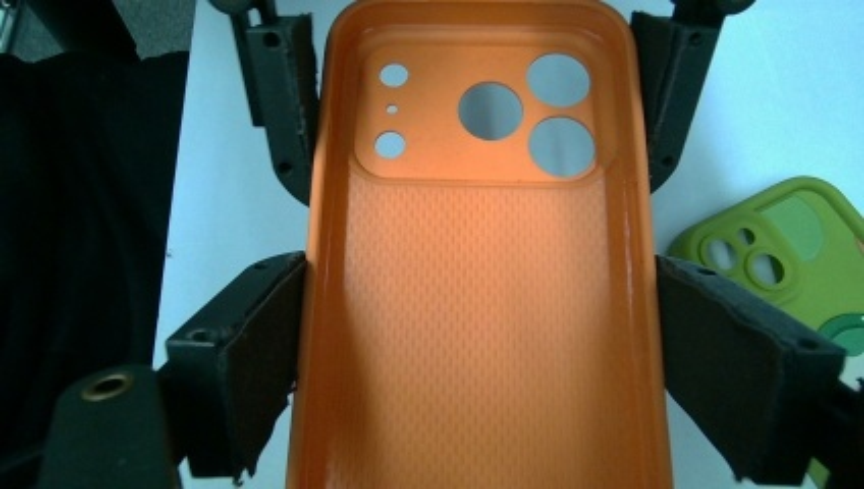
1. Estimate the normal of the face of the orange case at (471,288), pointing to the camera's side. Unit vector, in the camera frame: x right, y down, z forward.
(-0.01, -0.23, -0.97)
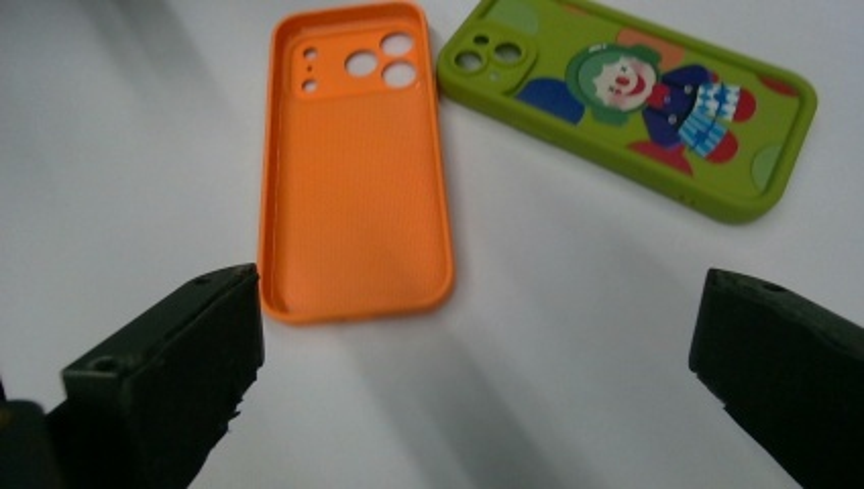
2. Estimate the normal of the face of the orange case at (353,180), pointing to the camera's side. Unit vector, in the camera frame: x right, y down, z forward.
(-0.08, -0.37, -0.93)
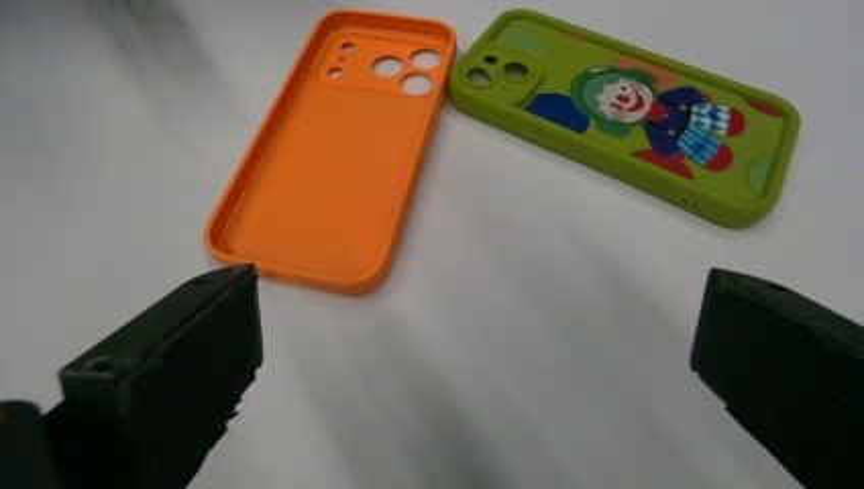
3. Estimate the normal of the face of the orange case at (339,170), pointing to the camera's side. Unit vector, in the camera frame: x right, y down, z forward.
(-0.03, -0.48, -0.88)
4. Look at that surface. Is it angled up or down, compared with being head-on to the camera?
up
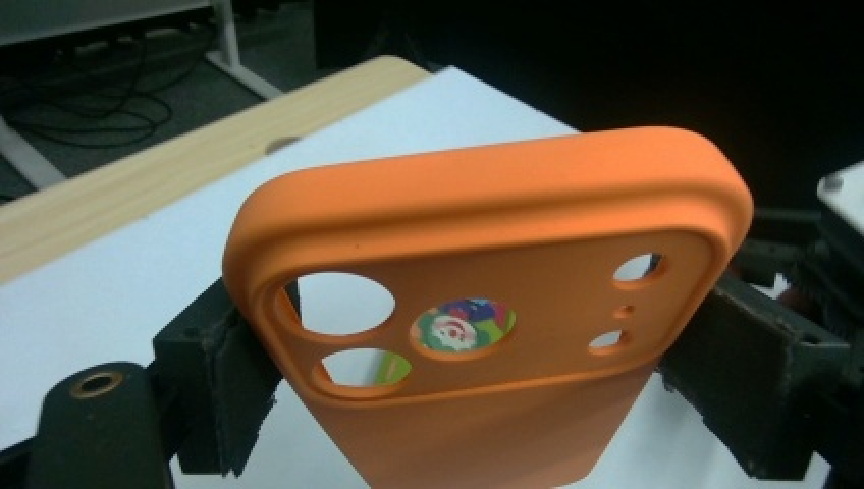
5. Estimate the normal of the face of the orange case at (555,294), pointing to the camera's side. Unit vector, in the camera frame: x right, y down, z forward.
(0.08, 0.69, -0.72)
